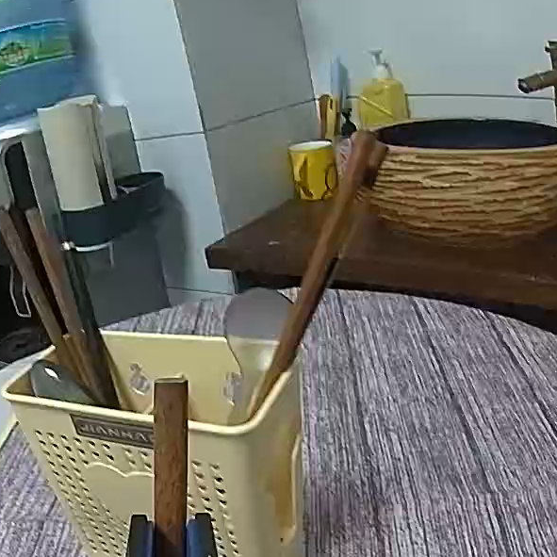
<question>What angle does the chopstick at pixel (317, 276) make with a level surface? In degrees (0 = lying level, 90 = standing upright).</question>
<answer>61°</answer>
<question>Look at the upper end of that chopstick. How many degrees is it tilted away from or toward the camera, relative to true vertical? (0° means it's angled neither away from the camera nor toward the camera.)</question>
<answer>away by 6°</answer>
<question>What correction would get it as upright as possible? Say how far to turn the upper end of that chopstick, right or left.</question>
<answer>turn it left by 28°</answer>
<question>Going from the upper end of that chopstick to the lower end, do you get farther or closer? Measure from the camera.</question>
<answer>farther</answer>
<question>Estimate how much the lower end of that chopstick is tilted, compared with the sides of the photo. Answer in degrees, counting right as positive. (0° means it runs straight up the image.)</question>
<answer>-22</answer>
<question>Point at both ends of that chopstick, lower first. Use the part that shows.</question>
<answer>(256, 417) and (372, 134)</answer>
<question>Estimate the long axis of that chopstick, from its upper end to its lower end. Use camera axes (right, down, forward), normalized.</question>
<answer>x=-0.36, y=0.90, z=0.27</answer>
